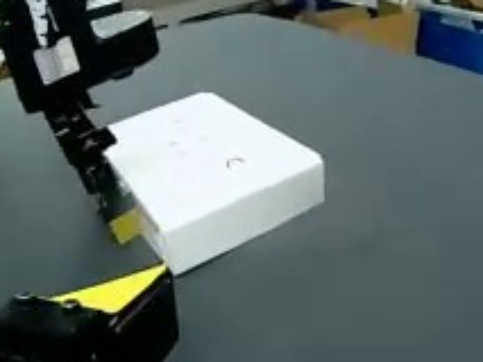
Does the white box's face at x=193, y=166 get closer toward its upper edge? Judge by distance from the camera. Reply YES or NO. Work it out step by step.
Normal (right, down, forward): x=-0.15, y=-0.84, z=-0.52
Result: NO
